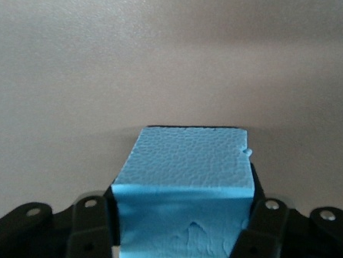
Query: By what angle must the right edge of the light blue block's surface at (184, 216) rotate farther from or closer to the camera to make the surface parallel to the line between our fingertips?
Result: 0°
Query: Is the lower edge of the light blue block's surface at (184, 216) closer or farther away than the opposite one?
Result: farther away
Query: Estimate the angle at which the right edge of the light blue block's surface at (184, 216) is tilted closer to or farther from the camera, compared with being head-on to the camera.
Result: 5° closer
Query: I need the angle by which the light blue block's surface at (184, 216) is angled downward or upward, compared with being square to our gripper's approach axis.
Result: 5° down
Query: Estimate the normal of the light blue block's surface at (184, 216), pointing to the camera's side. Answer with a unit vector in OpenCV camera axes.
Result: x=-0.12, y=0.34, z=-0.93
